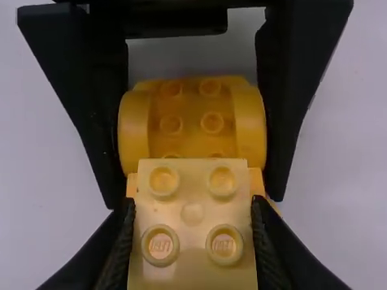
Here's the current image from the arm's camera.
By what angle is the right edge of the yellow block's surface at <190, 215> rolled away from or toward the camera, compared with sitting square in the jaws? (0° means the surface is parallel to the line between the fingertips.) toward by 1°
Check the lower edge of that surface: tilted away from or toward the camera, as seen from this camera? toward
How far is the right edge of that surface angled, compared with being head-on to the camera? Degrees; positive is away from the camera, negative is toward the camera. -2
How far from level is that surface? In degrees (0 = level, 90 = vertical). 2°
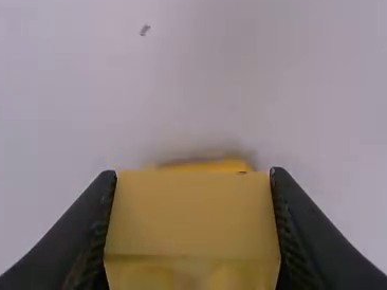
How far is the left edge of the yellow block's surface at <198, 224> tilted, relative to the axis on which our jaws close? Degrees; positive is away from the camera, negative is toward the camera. 1
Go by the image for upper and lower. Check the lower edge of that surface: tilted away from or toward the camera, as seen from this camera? toward
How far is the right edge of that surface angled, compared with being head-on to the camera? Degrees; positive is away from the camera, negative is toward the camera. -1
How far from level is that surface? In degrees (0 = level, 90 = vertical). 52°
